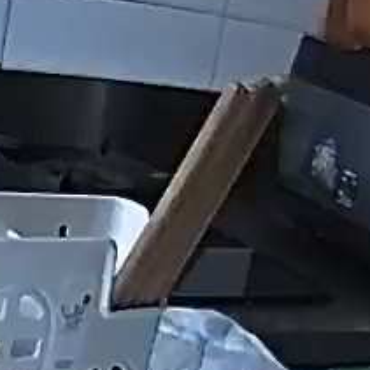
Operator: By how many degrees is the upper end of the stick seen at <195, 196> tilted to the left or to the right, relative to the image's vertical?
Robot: 31 degrees to the right.
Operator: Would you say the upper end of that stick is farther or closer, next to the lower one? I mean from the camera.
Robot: Closer.
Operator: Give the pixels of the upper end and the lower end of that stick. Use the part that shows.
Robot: <264, 77> and <122, 314>
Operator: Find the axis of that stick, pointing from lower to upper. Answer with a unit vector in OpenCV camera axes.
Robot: [0.44, -0.73, -0.52]
